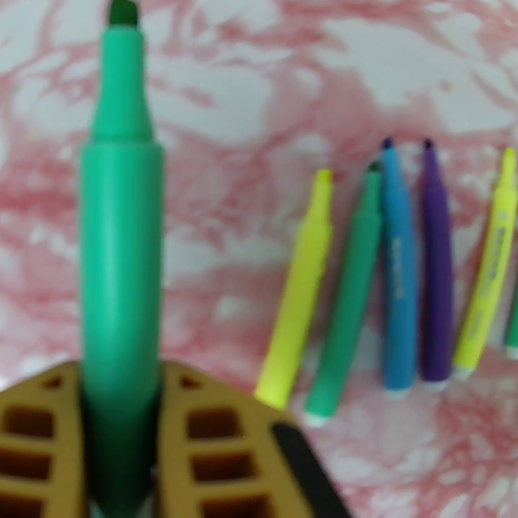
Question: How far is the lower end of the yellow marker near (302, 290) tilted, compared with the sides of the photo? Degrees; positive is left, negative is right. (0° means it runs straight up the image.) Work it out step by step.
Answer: Ends: lower (267, 406); upper (325, 169)
Result: 14

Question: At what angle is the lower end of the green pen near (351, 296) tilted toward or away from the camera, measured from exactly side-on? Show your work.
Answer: Ends: lower (311, 425); upper (373, 161)
Axis, upper to lower (right, down, forward): [-0.22, 0.97, -0.09]
Result: Toward the camera by 3°

